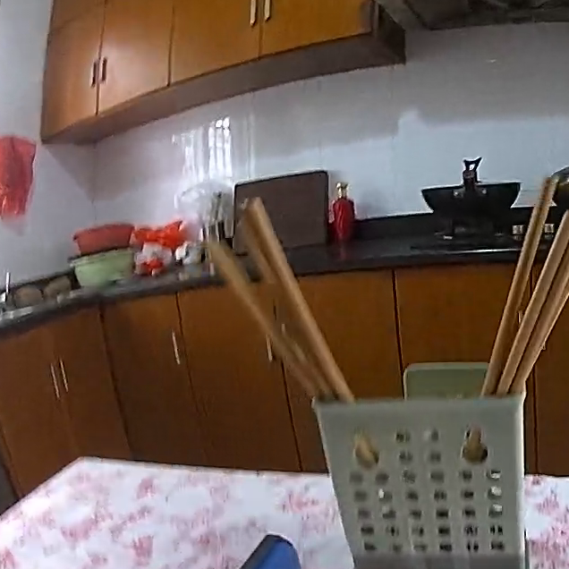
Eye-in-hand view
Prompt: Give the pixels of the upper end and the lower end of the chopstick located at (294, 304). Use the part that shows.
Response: (245, 202) and (347, 404)

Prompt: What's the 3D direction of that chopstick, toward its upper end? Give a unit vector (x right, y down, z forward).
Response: [-0.46, -0.88, -0.15]

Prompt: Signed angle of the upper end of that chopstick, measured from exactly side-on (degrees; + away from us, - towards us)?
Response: -11

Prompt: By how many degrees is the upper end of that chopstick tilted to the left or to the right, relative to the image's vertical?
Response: 27 degrees left.

